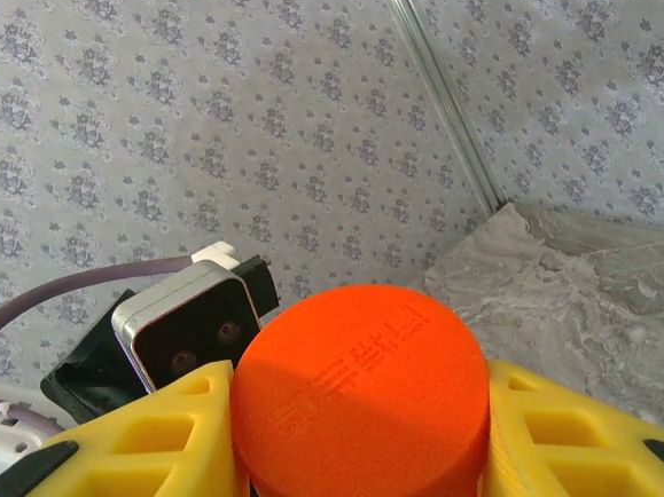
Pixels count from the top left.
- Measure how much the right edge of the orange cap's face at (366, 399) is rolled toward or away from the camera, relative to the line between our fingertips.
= 3° toward
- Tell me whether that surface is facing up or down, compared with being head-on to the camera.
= up
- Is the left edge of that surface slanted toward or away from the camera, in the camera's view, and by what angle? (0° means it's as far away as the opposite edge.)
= 3° away
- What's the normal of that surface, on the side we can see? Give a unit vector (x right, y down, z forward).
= x=-0.10, y=-0.74, z=-0.66
